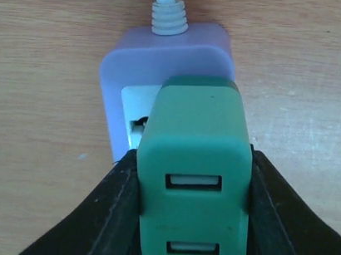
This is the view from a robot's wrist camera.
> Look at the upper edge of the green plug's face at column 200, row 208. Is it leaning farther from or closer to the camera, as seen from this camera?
Closer.
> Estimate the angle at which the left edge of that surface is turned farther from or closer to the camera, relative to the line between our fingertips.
Farther by 1 degree.
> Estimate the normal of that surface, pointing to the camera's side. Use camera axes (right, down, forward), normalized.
[-0.10, 0.34, -0.94]
